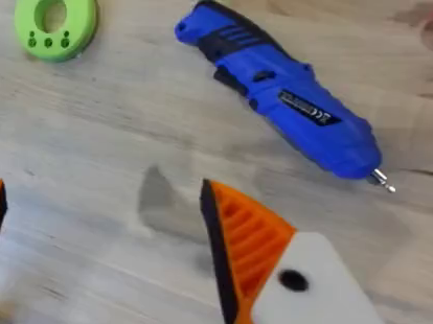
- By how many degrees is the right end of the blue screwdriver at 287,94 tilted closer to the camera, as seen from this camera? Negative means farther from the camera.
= 4
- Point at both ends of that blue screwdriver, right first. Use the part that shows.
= 392,193 and 192,5
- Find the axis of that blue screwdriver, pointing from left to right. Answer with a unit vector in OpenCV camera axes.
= [0.67, 0.74, -0.06]
